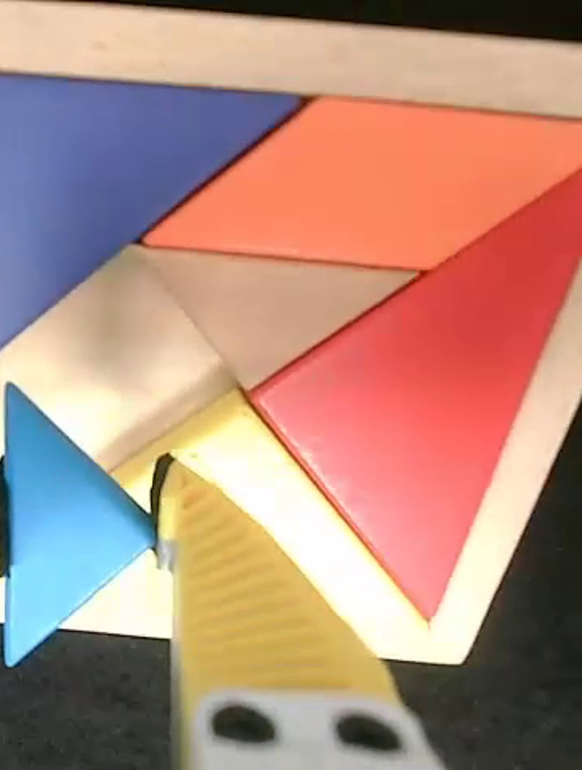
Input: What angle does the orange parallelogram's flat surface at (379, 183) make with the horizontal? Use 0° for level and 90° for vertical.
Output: 3 degrees
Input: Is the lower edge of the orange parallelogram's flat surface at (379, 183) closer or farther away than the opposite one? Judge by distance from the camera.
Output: Farther away
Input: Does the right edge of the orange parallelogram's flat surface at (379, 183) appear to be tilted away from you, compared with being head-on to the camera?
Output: Yes
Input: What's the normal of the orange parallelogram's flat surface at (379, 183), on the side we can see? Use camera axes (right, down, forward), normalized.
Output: x=0.24, y=0.46, z=-0.86
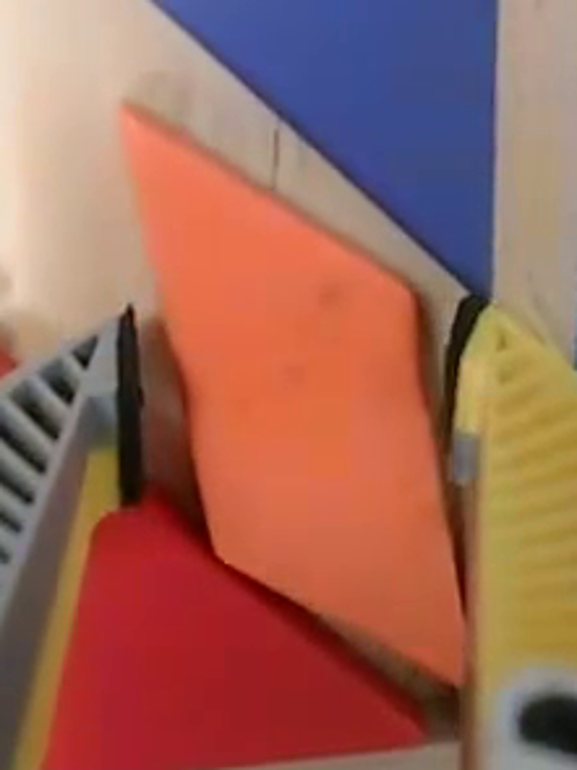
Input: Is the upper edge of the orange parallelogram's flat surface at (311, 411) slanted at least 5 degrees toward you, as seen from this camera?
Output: Yes
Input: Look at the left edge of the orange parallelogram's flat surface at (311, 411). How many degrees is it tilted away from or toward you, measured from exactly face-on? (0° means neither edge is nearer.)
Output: 8 degrees toward
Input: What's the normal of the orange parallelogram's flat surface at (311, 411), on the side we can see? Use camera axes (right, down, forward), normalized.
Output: x=0.10, y=0.44, z=-0.89
